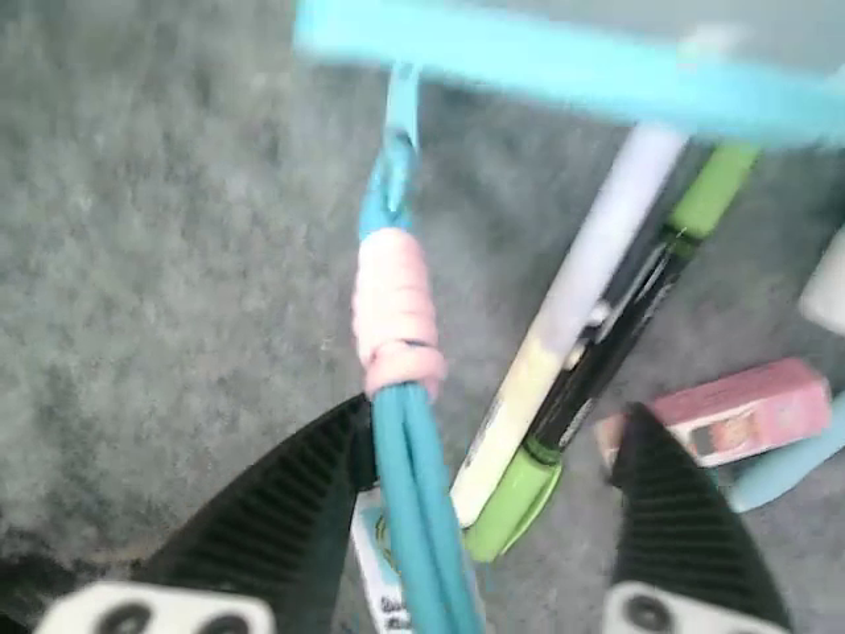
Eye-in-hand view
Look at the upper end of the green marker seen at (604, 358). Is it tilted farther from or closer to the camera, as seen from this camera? Closer.
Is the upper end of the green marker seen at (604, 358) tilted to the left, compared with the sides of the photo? No.
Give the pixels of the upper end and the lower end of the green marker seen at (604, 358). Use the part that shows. (744, 142) and (475, 559)
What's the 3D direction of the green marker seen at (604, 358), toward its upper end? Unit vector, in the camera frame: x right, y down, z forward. [0.40, -0.83, -0.39]
